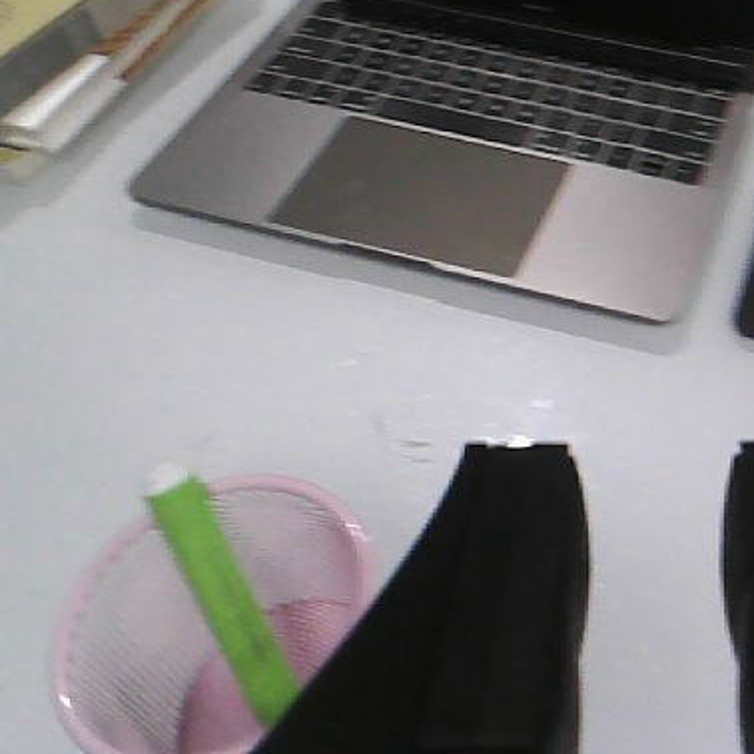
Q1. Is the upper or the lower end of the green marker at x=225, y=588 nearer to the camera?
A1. upper

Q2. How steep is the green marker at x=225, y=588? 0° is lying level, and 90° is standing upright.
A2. 56°

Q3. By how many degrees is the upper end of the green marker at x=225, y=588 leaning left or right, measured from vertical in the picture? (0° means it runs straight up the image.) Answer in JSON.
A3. {"direction": "left", "degrees": 24}

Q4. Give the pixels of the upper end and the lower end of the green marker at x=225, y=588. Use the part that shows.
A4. x=169, y=463 and x=283, y=717

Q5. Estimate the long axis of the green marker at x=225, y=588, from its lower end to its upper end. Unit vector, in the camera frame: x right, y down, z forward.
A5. [-0.31, -0.87, -0.38]

